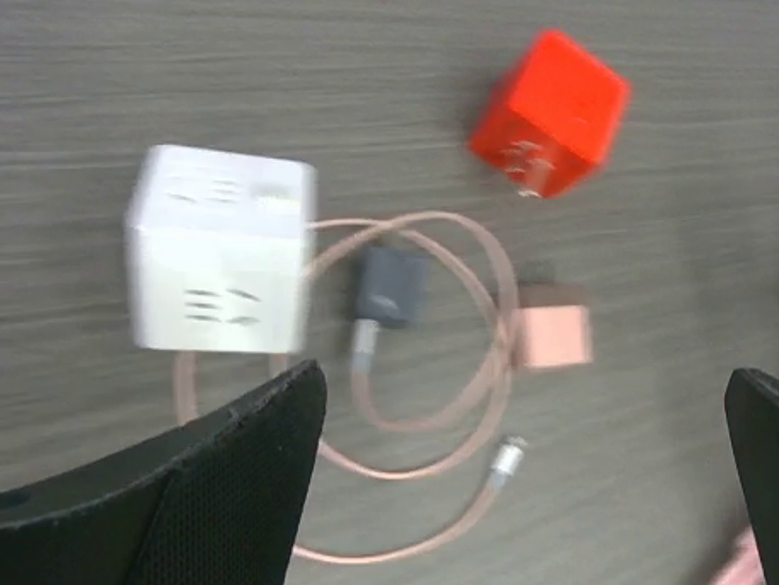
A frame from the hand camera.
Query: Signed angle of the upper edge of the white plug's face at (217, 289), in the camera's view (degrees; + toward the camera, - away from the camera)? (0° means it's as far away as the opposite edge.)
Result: 39
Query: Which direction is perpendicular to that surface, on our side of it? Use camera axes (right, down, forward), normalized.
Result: x=0.09, y=0.63, z=-0.77
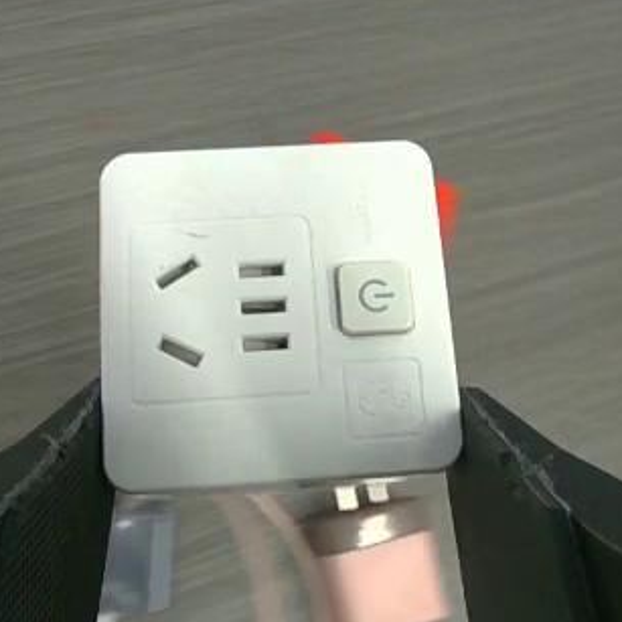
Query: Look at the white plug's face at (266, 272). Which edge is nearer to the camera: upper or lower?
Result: the lower edge
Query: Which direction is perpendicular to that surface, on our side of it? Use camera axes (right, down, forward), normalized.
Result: x=0.05, y=-0.24, z=-0.97
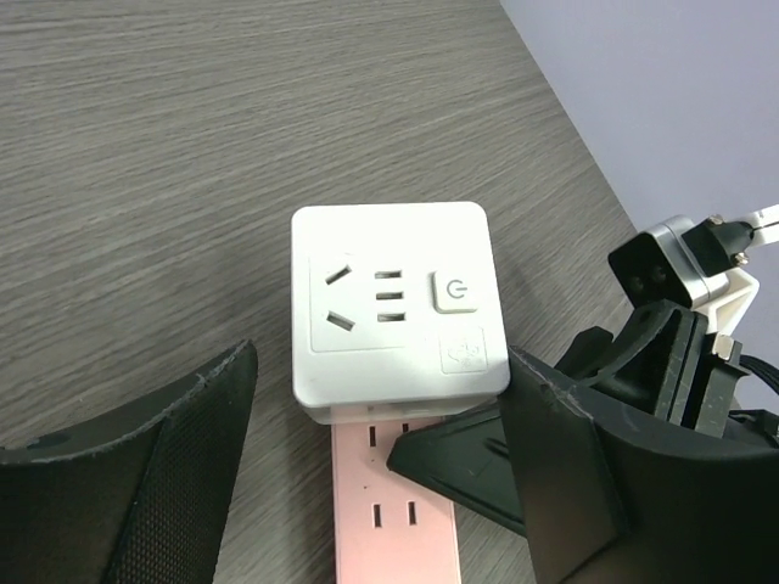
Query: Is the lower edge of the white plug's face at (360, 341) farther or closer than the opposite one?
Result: closer
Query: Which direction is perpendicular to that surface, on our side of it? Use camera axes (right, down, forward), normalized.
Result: x=0.13, y=-0.32, z=-0.94
